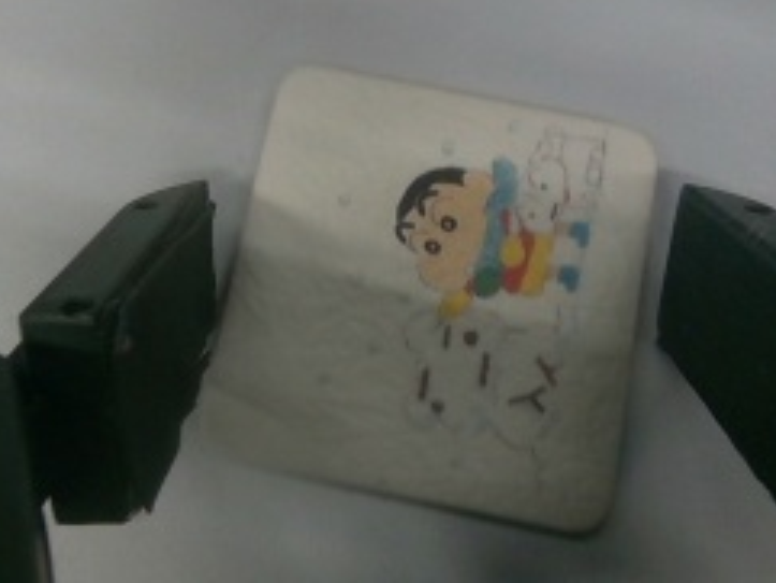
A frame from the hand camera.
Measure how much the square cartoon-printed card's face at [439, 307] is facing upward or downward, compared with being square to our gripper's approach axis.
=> 26° up.
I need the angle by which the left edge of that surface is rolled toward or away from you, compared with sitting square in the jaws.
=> 2° away.
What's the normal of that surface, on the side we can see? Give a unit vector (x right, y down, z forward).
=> [0.00, -0.01, -1.00]
